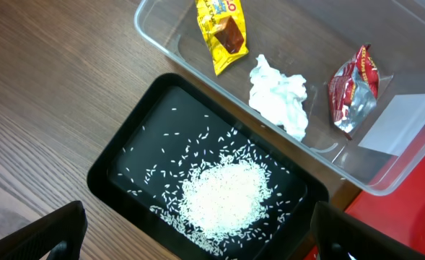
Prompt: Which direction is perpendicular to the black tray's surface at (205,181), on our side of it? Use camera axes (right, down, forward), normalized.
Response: x=0.02, y=0.04, z=-1.00

